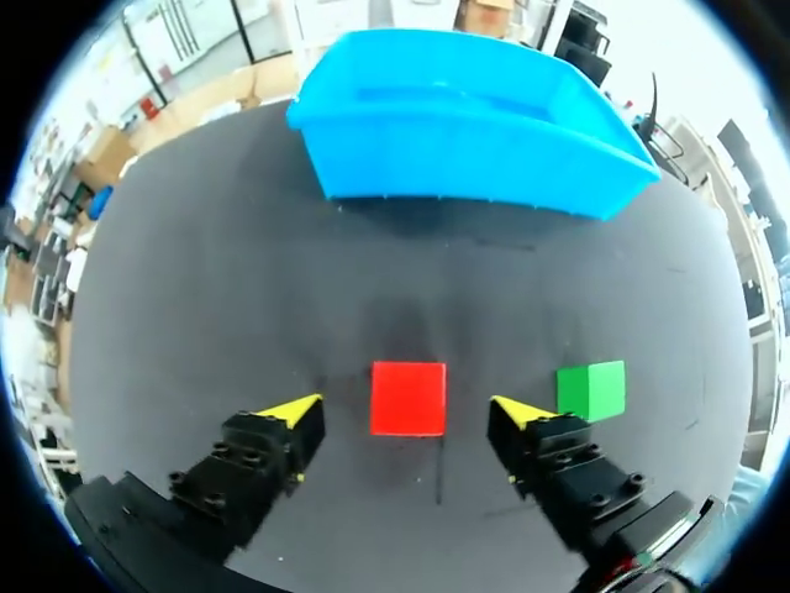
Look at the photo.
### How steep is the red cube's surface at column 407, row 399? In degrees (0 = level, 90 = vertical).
1 degree.

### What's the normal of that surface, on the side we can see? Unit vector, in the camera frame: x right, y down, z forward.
[-0.02, -0.29, -0.96]

